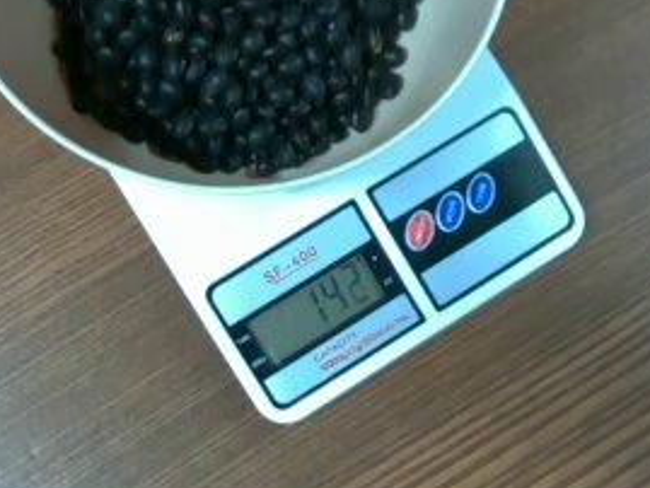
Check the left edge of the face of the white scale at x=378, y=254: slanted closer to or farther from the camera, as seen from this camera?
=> closer
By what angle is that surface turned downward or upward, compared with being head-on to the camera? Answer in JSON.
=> {"direction": "up", "degrees": 2}
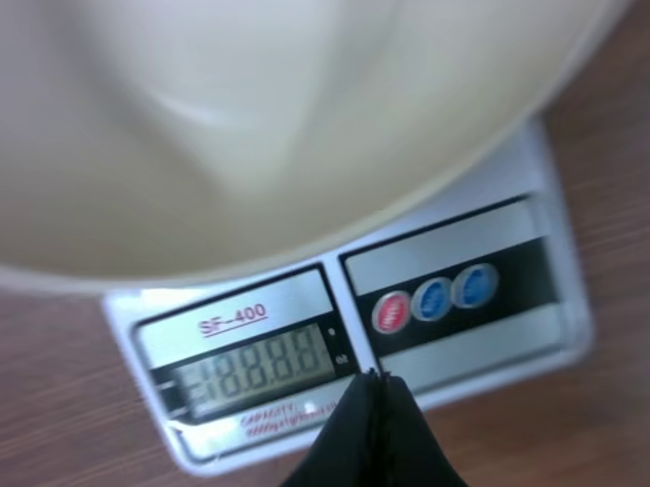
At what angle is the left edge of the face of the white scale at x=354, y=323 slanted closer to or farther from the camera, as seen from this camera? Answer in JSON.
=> {"direction": "farther", "degrees": 2}
